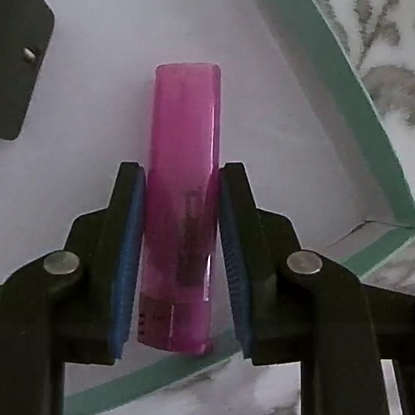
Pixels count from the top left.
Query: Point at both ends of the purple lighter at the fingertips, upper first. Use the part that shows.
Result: (188, 62) and (171, 354)
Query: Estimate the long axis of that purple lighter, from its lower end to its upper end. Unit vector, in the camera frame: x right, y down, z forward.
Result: x=0.05, y=-1.00, z=0.02
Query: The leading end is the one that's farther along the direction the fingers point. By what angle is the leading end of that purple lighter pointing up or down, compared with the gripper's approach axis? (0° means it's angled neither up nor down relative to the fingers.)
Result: Up by 55°
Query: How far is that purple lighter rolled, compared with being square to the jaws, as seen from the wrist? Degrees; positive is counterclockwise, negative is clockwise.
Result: -4
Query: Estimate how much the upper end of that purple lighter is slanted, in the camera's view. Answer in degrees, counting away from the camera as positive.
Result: 1
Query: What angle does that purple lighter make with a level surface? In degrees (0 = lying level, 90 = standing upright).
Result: 5°
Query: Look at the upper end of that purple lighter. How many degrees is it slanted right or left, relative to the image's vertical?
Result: Right by 3°
